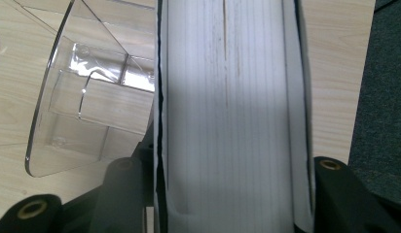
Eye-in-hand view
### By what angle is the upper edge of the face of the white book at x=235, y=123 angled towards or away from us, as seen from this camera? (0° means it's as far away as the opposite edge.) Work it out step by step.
Normal (right, down, forward): x=-0.01, y=-0.05, z=-1.00
Result: Away from us by 1°

